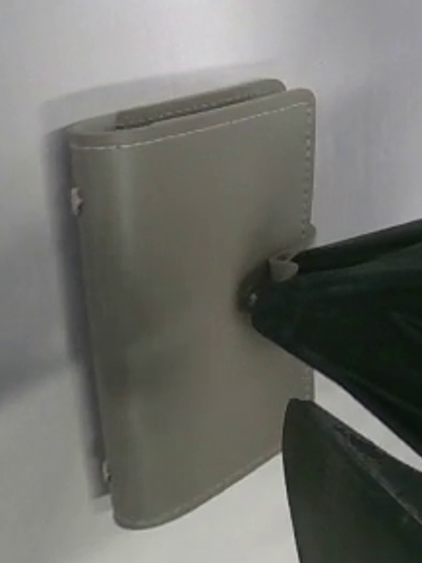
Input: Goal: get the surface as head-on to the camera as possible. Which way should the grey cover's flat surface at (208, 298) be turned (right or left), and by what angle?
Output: turn it 43 degrees left
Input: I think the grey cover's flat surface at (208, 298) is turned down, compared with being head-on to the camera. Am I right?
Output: yes
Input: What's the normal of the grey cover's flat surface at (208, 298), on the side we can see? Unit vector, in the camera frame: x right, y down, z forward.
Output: (0.66, 0.22, -0.72)
